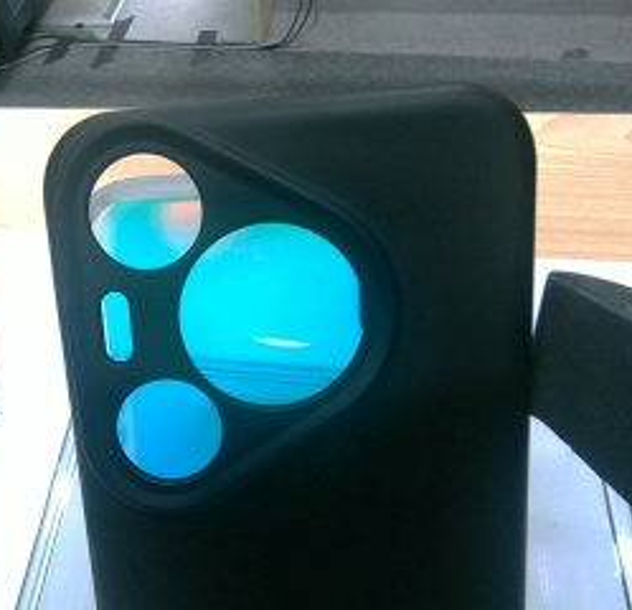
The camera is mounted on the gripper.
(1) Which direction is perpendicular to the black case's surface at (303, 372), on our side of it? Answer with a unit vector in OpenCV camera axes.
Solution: x=0.16, y=0.17, z=-0.97
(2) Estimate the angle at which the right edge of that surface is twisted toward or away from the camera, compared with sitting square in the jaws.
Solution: 1 degree toward
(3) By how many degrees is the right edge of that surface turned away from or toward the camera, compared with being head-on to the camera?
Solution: 8 degrees away
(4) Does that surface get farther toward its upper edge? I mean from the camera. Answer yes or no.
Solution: No
